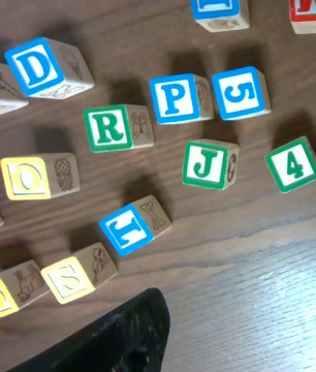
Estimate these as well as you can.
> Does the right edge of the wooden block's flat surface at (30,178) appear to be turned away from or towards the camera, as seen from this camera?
towards the camera
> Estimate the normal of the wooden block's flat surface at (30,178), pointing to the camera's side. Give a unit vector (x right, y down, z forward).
(-0.44, 0.19, -0.88)
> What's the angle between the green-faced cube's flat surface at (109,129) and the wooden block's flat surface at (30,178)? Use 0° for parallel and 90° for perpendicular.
1°
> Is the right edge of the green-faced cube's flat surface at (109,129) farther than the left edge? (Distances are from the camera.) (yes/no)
no
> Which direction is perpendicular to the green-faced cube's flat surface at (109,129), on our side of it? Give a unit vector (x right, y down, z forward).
(-0.43, 0.19, -0.88)
